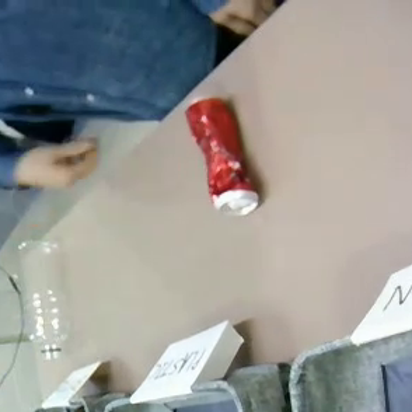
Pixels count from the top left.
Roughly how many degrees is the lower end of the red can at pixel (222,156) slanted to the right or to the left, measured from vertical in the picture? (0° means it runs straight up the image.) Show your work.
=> Ends: lower (238,216); upper (204,98)
Result: To the right by 16°
